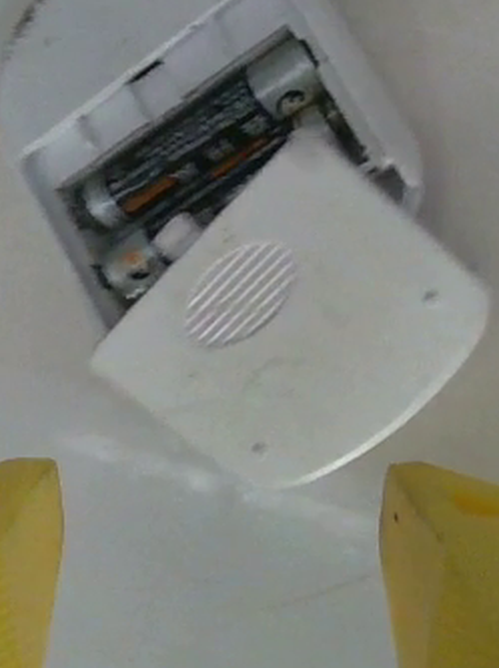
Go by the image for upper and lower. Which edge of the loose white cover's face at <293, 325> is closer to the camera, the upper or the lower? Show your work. Normal (right, down, forward): x=-0.20, y=0.21, z=-0.96
Result: Upper.
